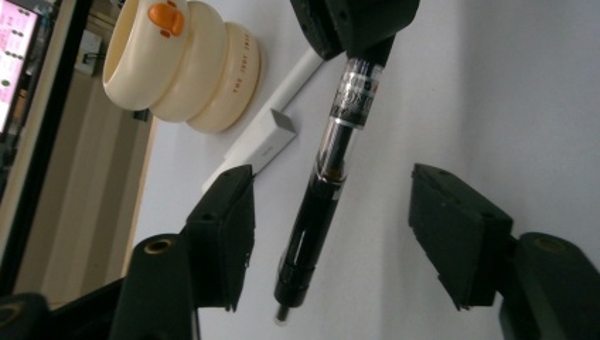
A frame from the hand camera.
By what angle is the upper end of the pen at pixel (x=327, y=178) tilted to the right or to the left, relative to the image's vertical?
18° to the right
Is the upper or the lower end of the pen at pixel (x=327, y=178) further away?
the lower end
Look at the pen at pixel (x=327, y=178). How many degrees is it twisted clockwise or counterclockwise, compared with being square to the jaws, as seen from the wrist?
16° clockwise
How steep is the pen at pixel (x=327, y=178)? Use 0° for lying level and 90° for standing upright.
8°
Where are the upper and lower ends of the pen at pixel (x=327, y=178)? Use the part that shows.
(x=375, y=32) and (x=280, y=323)
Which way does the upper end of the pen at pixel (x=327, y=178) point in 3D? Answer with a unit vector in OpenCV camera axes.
x=0.28, y=-0.93, z=-0.23
